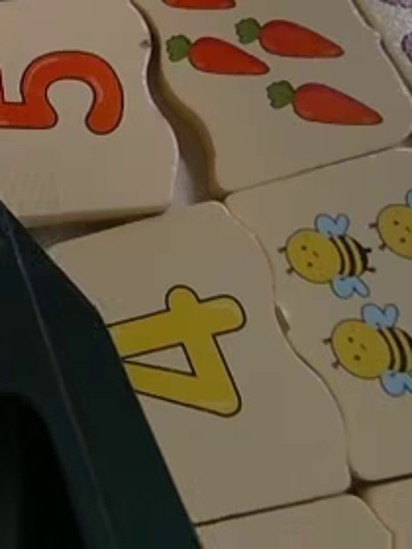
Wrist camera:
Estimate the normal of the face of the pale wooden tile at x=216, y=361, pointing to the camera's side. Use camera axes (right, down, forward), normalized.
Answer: [0.17, -0.17, -0.97]
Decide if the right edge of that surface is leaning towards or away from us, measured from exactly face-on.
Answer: Away
